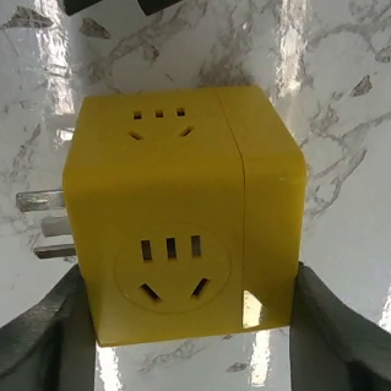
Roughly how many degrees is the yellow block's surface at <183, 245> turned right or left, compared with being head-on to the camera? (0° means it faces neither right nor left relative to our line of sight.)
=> right by 4 deg
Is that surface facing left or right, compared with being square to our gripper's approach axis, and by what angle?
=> right by 5 deg
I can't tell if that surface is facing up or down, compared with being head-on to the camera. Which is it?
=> down
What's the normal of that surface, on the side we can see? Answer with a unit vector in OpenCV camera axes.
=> [0.07, 0.51, -0.86]
